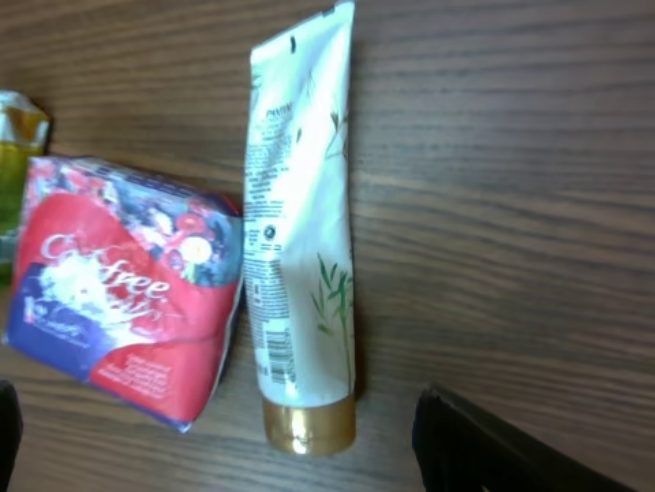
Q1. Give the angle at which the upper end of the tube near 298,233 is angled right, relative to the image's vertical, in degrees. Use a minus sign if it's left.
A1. -2

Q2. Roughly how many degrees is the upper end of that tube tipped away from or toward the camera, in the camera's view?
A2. 0°

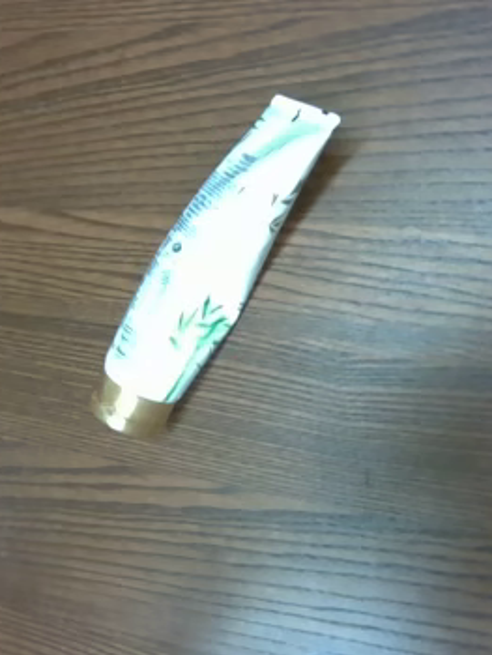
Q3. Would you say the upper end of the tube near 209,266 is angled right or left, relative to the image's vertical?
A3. right

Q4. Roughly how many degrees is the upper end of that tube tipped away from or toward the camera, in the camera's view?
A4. 7° toward

